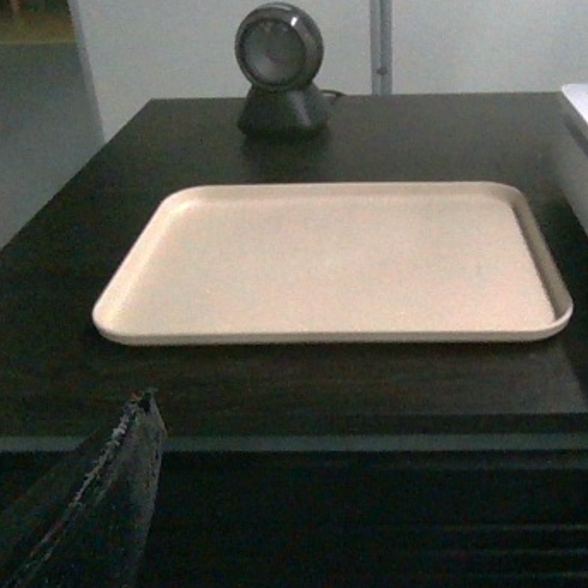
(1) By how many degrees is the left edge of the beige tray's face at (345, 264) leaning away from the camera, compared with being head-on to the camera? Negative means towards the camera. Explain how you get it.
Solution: Normal (right, down, forward): [-0.09, -0.85, -0.52]
Result: 6
